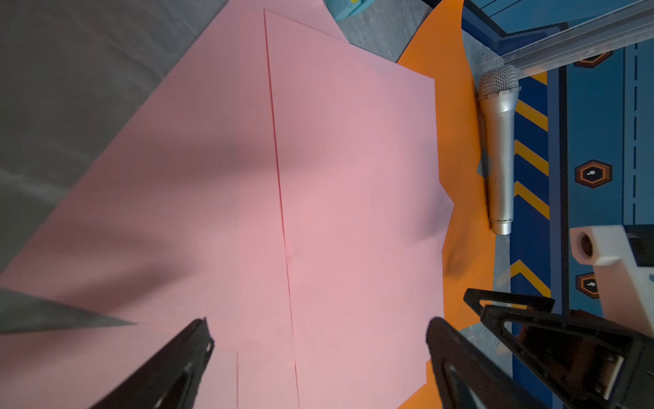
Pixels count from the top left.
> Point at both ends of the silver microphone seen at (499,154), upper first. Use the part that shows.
(496,67) and (501,235)
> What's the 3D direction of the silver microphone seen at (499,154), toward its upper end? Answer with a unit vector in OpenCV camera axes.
[-0.22, -0.93, -0.28]
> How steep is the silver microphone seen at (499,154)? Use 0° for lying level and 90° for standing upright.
3 degrees.
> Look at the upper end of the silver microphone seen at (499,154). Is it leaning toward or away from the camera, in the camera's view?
Toward.
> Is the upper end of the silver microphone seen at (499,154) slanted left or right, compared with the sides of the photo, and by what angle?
Left by 2 degrees.
